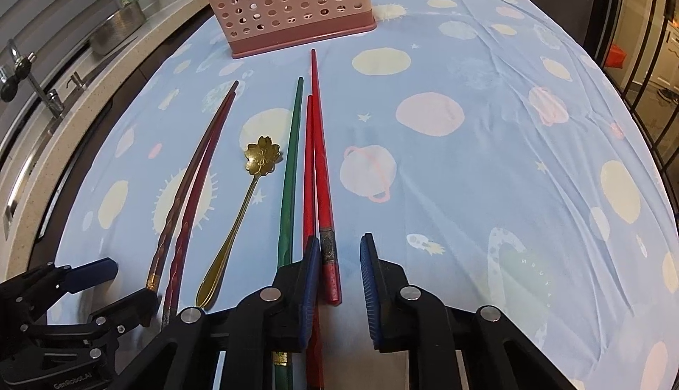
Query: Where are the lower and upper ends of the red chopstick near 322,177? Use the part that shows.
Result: 334,305 and 313,49
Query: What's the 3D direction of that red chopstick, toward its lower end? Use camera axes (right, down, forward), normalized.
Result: (0.11, 0.84, -0.53)
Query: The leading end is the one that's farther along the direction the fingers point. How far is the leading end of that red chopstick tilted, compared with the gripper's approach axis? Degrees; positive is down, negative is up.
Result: -39
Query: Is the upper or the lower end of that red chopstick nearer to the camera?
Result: lower
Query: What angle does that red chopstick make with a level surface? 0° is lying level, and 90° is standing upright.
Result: 1°
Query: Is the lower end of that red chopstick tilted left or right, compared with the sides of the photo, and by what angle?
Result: 5° right
